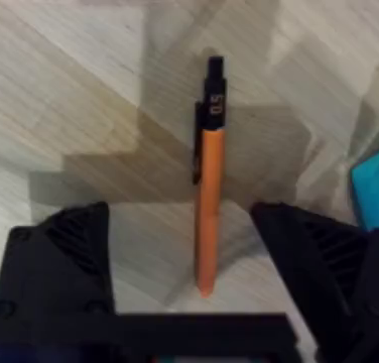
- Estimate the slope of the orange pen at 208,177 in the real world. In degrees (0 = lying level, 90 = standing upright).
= 1°.
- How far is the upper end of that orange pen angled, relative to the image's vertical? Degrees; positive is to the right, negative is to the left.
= 2
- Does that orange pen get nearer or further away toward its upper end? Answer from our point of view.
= Nearer.
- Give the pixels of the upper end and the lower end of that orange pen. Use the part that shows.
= 213,56 and 204,296
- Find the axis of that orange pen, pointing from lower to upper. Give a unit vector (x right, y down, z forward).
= x=0.01, y=-0.87, z=-0.50
